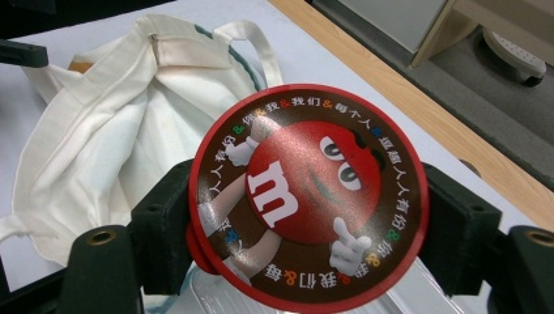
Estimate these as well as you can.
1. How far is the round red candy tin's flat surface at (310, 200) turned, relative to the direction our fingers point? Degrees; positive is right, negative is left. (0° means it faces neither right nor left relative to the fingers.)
0
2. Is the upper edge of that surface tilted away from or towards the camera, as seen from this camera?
away from the camera
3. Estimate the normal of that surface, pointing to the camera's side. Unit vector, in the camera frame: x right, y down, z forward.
x=0.01, y=-0.35, z=-0.94
